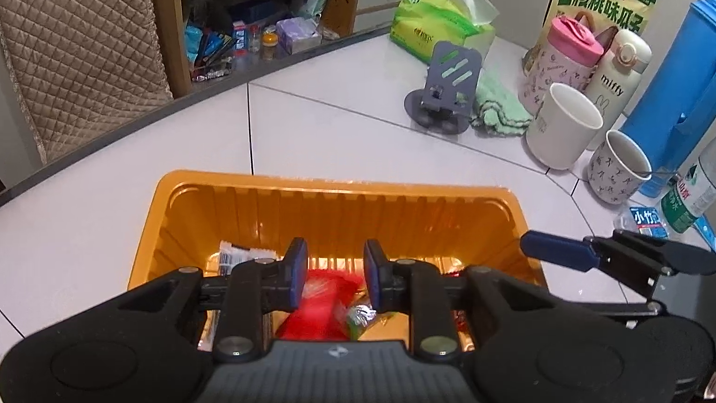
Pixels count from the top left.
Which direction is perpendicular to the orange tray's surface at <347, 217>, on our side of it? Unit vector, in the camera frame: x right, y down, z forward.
(0.11, 0.64, -0.76)

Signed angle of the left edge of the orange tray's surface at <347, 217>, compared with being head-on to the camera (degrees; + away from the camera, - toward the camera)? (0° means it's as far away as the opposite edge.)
-7

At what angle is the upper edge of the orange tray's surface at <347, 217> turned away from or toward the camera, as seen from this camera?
43 deg toward the camera

